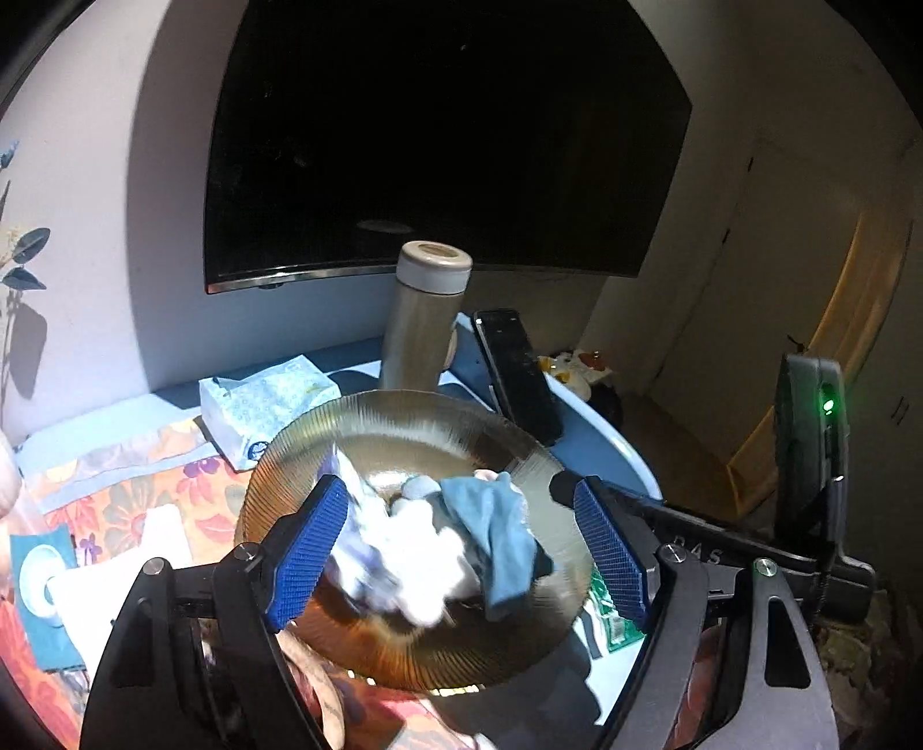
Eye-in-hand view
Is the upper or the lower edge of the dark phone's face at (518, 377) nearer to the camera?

The lower edge

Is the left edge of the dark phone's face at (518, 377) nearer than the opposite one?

Yes

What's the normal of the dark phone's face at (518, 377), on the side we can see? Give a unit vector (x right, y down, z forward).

(0.56, -0.36, -0.74)

